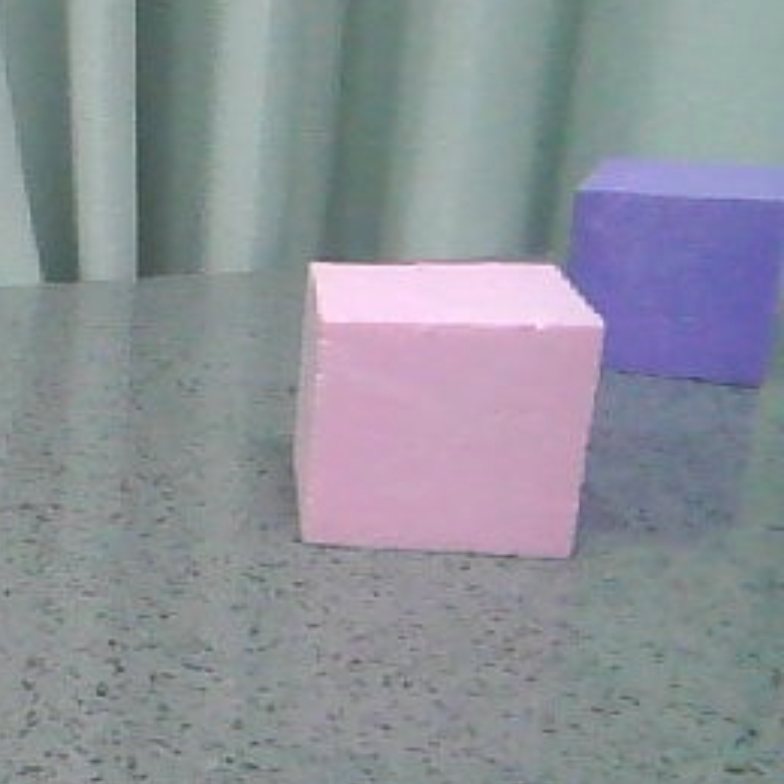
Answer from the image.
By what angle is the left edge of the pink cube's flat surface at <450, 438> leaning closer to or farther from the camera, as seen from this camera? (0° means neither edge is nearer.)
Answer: closer by 6°
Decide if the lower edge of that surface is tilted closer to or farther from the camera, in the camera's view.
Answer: farther
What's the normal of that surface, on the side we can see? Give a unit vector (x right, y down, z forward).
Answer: [0.08, 0.32, -0.94]
